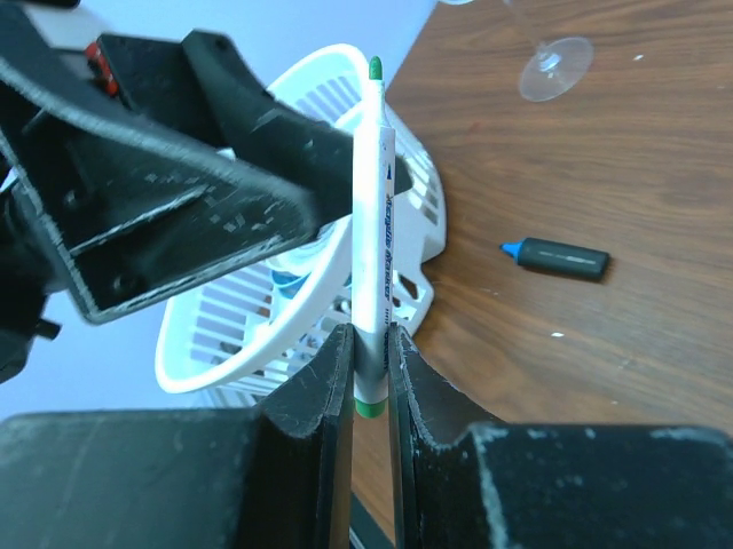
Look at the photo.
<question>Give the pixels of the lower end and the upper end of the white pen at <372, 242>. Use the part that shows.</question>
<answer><367, 416> and <378, 57></answer>
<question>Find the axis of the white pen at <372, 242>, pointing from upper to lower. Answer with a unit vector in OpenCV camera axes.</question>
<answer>(-0.03, 0.99, 0.12)</answer>
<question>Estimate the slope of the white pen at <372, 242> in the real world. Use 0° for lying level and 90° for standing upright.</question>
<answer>27°</answer>
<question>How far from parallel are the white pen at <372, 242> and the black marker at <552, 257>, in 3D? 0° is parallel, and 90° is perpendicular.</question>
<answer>84°</answer>
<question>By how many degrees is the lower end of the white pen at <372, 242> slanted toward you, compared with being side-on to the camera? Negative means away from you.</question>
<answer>-3</answer>
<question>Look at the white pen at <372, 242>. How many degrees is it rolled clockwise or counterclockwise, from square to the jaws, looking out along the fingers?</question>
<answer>2° CW</answer>
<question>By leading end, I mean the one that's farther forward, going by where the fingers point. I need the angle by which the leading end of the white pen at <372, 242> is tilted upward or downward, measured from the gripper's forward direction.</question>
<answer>48° up</answer>
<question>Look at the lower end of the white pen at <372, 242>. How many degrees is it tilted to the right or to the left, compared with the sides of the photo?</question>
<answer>2° left</answer>
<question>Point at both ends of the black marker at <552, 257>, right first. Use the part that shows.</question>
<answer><607, 268> and <500, 246></answer>
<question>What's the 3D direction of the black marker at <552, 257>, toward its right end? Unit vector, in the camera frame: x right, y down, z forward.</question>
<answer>(0.63, 0.22, -0.75)</answer>
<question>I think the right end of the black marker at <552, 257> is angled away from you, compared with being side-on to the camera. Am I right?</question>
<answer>No</answer>
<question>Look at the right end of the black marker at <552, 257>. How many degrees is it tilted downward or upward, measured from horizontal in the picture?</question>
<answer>12° down</answer>
